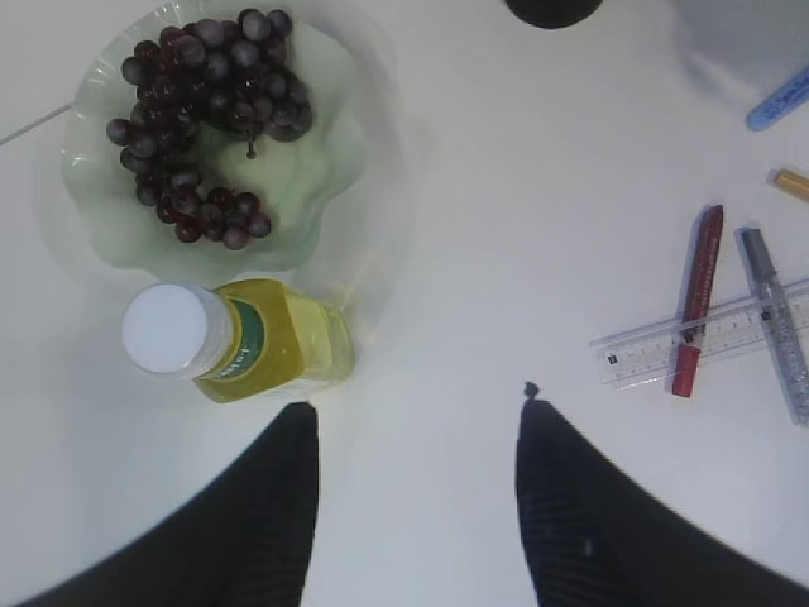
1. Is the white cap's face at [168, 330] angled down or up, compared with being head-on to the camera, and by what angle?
4° up.
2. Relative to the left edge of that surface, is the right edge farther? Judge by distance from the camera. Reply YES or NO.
NO
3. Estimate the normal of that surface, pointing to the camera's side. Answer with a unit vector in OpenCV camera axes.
x=-0.13, y=-0.10, z=-0.99
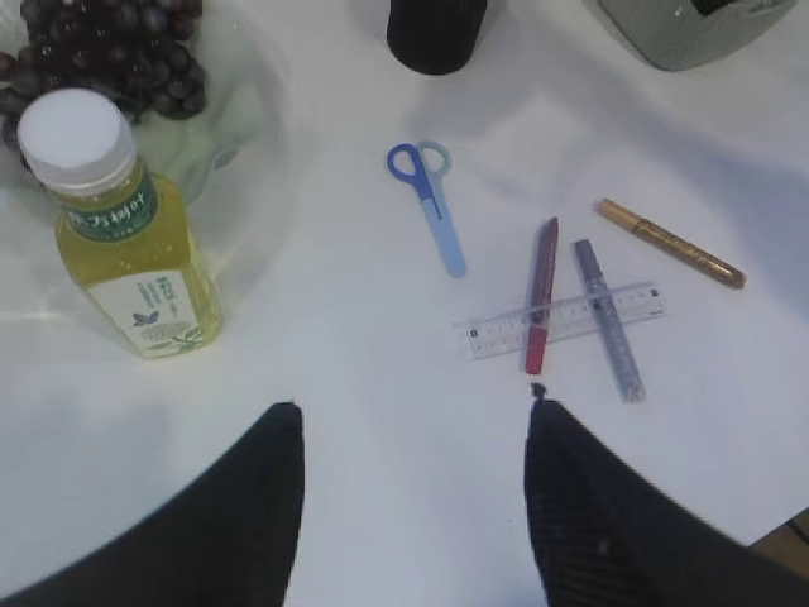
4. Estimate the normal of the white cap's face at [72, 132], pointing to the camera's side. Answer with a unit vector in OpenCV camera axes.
x=0.17, y=-0.34, z=-0.93
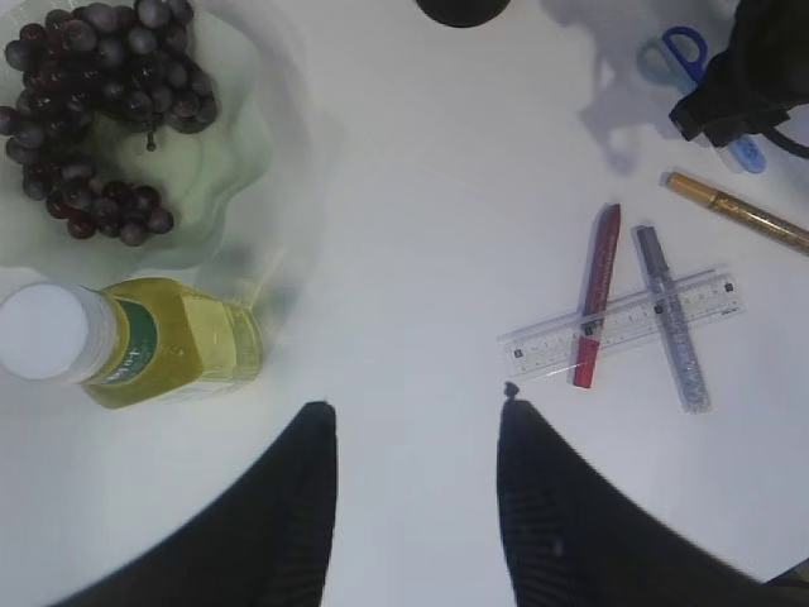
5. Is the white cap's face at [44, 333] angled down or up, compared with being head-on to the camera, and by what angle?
5° up.
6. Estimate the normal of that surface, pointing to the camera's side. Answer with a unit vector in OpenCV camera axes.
x=0.00, y=-0.11, z=-0.99
